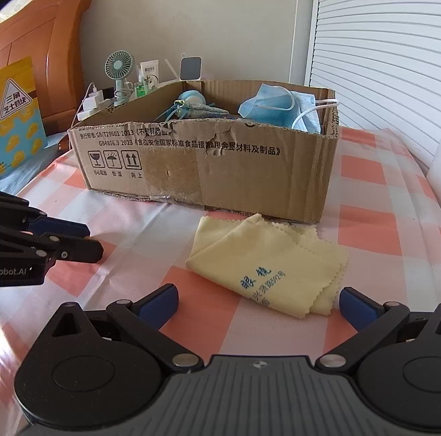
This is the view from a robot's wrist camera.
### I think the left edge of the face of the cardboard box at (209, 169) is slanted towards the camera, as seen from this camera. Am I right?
no

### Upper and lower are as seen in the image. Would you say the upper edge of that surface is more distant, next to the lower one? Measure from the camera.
no

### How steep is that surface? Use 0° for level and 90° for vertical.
90°

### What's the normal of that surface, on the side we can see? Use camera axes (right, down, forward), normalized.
x=-0.34, y=0.63, z=-0.70

